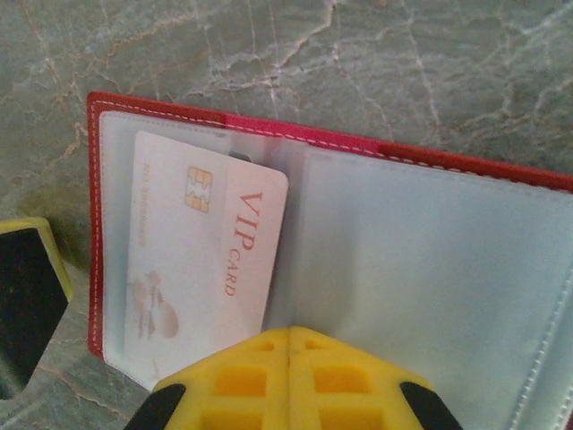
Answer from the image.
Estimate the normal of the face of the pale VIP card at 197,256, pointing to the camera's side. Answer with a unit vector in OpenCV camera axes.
(-0.49, 0.16, -0.86)
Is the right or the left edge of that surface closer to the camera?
right
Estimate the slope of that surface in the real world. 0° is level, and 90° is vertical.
2 degrees
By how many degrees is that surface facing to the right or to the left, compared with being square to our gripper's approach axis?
left by 30 degrees
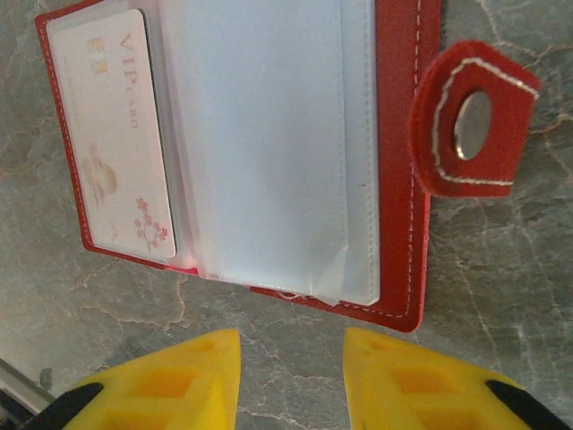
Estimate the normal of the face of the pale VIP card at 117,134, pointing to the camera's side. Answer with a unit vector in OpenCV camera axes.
(-0.51, 0.26, -0.82)
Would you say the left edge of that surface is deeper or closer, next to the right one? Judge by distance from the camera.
deeper
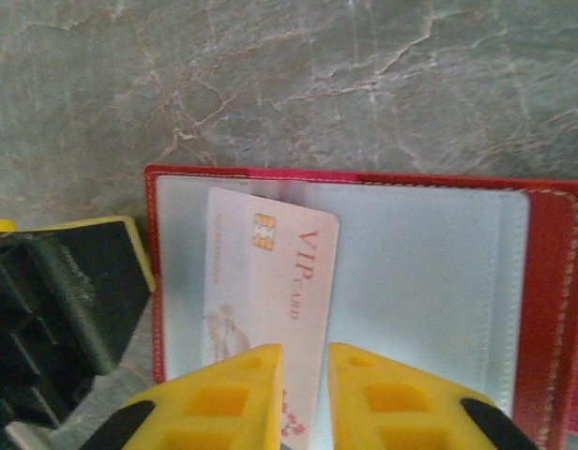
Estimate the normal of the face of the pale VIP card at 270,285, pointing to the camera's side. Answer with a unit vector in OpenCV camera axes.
(-0.62, 0.13, -0.78)
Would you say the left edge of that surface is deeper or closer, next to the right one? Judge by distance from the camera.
deeper
